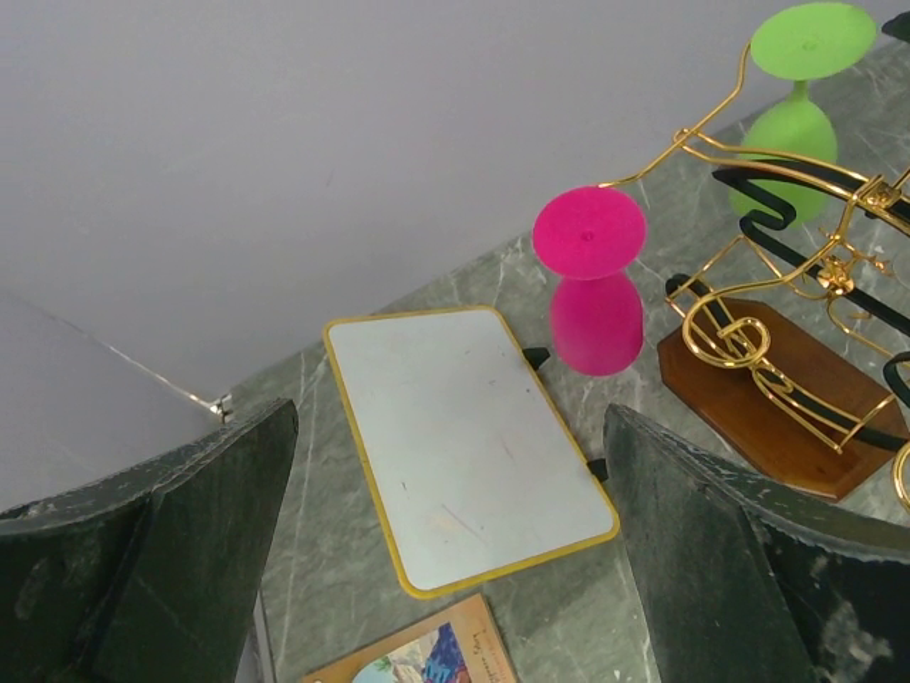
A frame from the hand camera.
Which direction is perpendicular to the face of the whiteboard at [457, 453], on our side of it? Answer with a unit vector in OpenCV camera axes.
(0.24, -0.68, -0.69)
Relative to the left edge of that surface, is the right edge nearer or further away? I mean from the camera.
further away
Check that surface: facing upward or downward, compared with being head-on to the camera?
up
